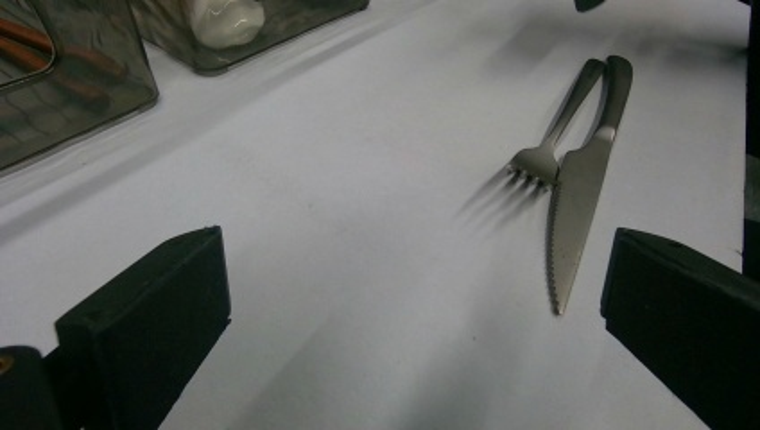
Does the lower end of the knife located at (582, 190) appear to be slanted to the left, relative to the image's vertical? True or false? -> True
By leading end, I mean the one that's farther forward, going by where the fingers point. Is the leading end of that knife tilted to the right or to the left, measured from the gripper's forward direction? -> Right
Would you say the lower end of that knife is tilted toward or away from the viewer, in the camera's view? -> Toward
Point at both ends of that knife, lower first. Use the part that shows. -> (542, 308) and (627, 57)
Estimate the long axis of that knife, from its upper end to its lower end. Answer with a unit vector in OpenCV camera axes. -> [-0.51, 0.64, -0.57]
